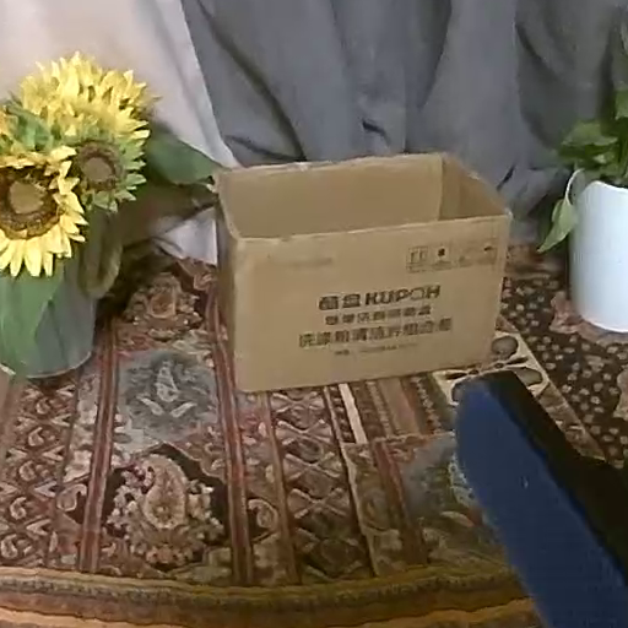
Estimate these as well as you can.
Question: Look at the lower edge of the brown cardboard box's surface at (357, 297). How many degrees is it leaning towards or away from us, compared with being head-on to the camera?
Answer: 34 degrees away from us

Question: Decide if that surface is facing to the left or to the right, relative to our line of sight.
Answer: To the right

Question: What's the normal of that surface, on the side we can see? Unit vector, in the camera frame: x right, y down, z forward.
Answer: (0.20, 0.55, -0.81)

